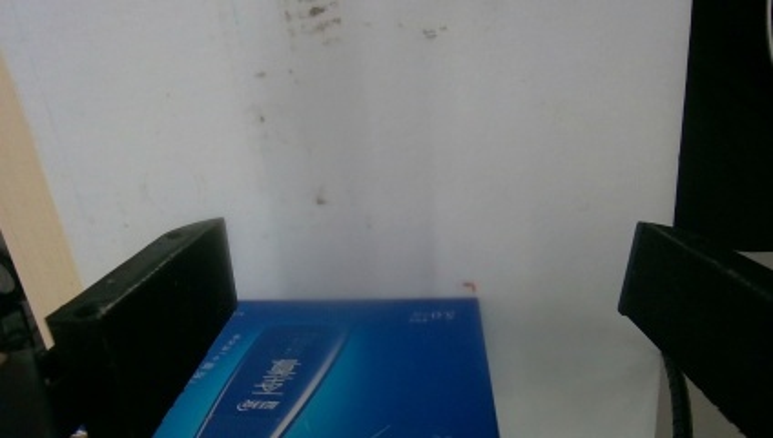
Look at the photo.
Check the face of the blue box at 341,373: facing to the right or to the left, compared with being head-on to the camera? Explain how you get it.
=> Normal (right, down, forward): [-0.08, -0.97, -0.24]
Result: to the left
